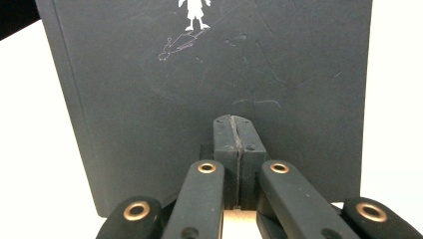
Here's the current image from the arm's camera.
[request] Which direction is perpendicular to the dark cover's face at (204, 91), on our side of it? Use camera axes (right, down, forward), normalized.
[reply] x=-0.05, y=0.22, z=-0.97
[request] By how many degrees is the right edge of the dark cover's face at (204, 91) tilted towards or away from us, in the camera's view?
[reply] Towards us by 5°
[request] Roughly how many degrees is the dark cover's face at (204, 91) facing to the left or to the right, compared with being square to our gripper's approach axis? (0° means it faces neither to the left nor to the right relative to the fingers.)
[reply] To the left by 3°
